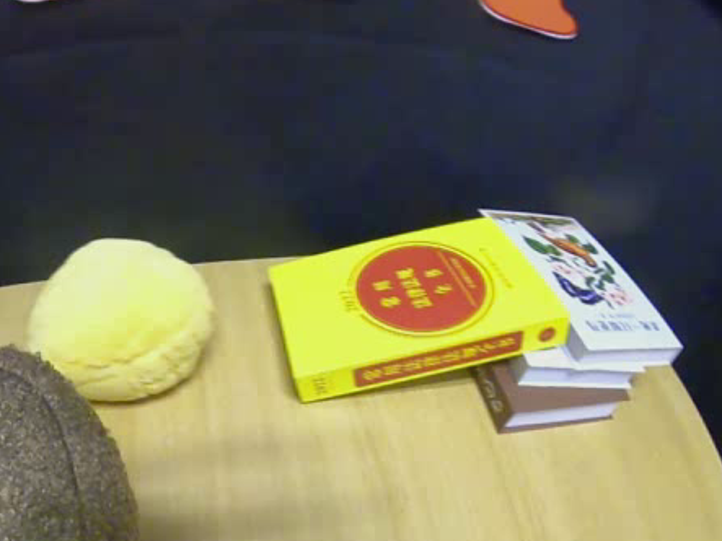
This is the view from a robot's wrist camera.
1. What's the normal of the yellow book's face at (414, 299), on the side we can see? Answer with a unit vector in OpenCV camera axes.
(-0.15, -0.76, -0.64)
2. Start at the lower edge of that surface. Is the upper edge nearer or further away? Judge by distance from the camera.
Further away
